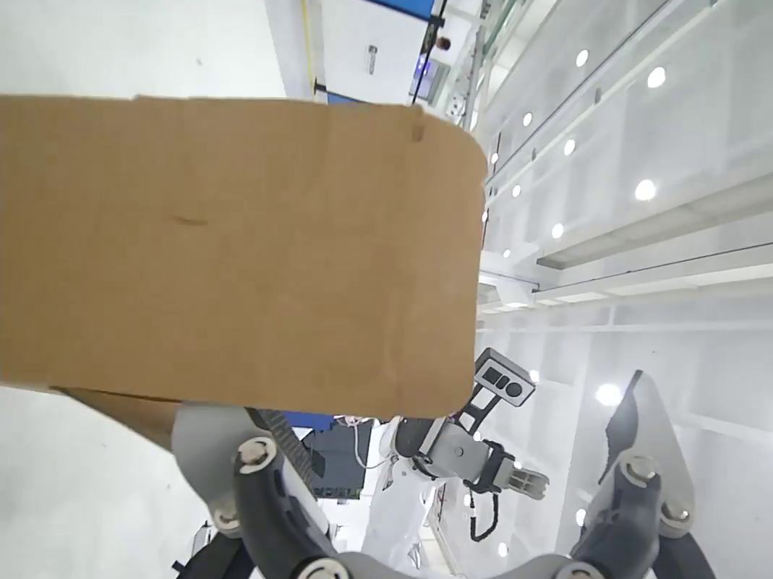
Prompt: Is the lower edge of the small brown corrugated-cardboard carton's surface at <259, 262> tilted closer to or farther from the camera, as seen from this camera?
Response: closer to the camera

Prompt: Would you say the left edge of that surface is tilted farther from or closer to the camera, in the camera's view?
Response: farther from the camera

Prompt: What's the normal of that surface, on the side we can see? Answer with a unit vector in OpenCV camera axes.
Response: [-0.10, -0.29, -0.95]

